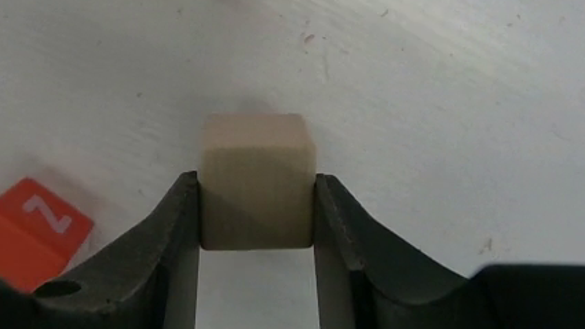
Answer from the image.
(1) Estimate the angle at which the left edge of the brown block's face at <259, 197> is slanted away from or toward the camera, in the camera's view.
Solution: 2° toward the camera
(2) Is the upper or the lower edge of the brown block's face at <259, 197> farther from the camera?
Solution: the lower edge
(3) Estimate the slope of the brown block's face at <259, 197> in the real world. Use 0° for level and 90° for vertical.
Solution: 1°
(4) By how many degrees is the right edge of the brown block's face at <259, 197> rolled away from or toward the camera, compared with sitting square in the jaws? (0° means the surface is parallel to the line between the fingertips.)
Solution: 3° away from the camera
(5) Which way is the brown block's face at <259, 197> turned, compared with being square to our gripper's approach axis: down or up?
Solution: up
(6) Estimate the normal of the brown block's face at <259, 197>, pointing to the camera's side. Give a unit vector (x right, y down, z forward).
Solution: x=0.09, y=0.31, z=-0.95
